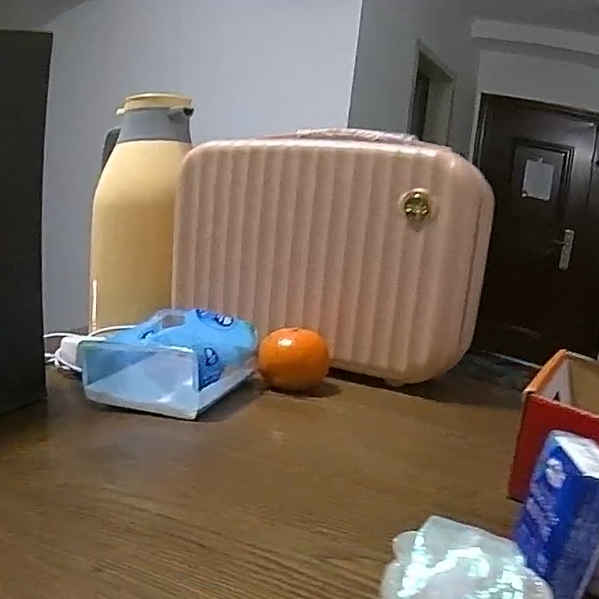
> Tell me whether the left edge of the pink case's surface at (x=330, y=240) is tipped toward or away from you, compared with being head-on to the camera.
away
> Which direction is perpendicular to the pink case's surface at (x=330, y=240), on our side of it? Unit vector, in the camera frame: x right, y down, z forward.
(-0.42, 0.08, -0.91)
